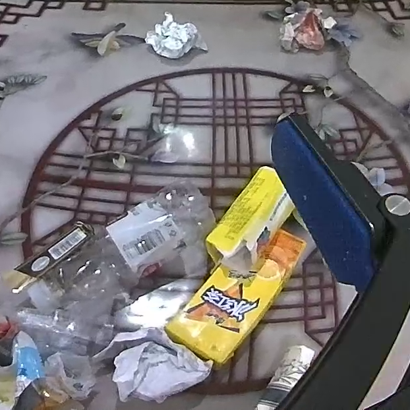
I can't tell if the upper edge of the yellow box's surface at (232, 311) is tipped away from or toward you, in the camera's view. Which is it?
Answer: Away from me.
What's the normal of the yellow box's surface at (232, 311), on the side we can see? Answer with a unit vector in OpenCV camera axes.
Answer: [0.05, -0.55, -0.83]
